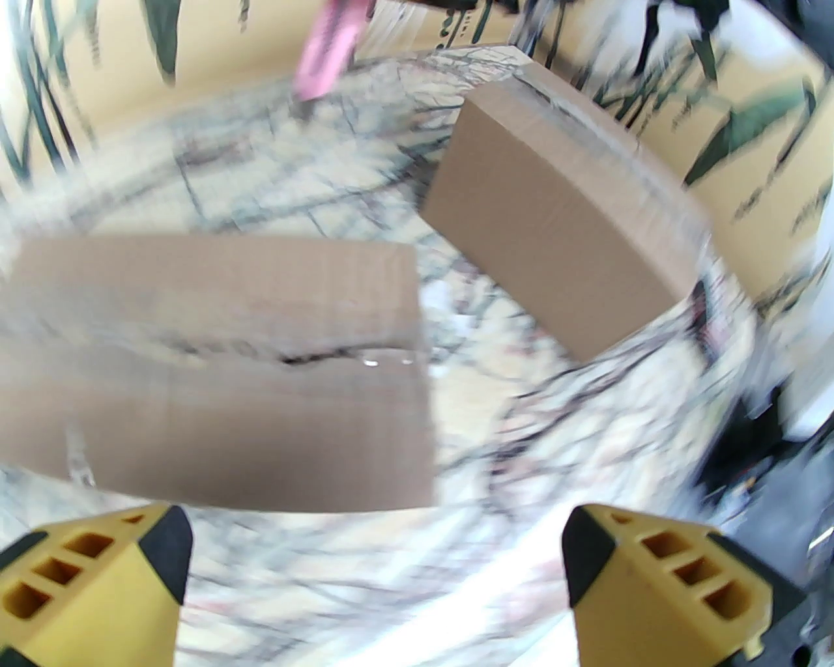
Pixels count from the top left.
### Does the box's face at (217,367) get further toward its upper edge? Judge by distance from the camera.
yes

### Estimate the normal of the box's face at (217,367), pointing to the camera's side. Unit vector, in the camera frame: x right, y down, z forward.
x=0.24, y=-0.37, z=-0.90

